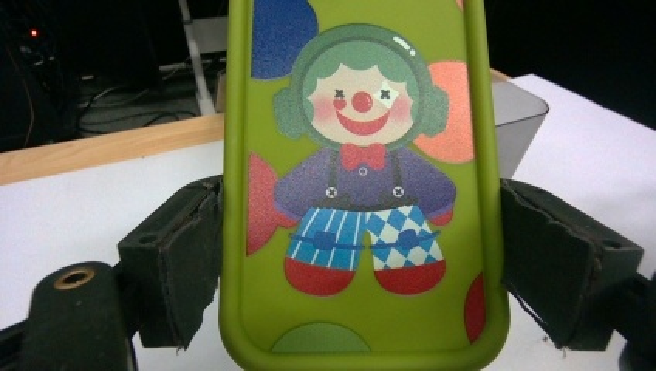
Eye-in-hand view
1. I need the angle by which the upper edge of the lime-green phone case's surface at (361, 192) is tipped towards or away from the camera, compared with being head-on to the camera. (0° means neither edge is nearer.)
6 degrees away from the camera
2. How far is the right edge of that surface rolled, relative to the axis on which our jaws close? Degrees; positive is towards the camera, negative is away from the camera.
-1
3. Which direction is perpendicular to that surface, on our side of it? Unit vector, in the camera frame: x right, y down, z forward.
(0.02, -0.13, -0.99)
